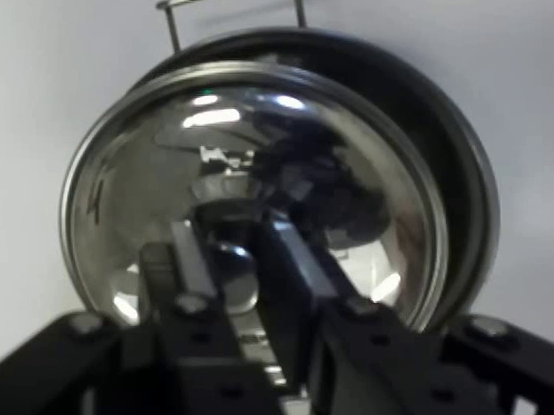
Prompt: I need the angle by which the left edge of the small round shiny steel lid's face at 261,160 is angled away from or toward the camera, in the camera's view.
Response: 1 degree away

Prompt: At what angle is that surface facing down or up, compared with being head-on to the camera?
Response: 12 degrees down

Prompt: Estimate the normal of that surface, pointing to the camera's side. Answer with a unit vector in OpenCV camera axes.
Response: (0.00, 0.28, -0.96)

